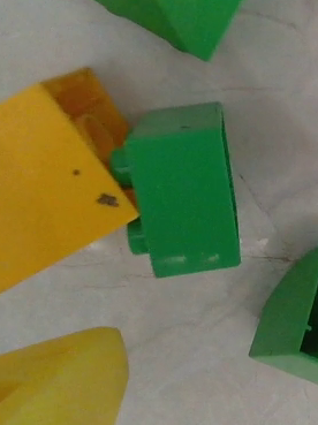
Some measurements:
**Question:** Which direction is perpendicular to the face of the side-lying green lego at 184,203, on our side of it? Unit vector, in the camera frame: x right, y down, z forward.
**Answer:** [-0.13, 0.38, -0.91]

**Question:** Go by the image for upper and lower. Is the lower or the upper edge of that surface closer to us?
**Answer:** Upper

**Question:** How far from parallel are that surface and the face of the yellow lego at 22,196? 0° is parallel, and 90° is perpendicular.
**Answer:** 1°

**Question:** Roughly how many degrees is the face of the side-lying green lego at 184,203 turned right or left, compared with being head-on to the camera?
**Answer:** Left by 5°

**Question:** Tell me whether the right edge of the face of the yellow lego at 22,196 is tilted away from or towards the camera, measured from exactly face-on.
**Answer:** Towards

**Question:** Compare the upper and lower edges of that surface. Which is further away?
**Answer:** Lower

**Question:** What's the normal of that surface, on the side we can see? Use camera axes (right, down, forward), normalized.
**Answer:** [-0.12, 0.40, -0.91]

